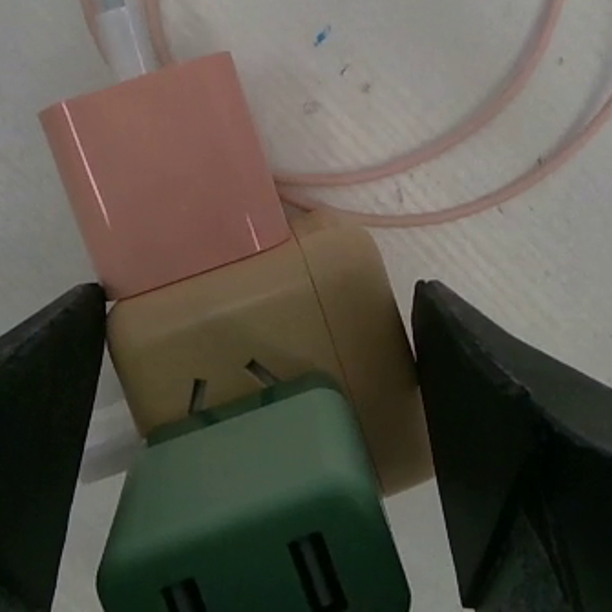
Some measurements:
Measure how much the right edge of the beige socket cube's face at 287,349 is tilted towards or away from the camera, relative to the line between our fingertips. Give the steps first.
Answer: Normal (right, down, forward): (0.10, 0.15, -0.98)
Line between the fingertips: (1.00, 0.00, 0.02)
Result: Away by 4°
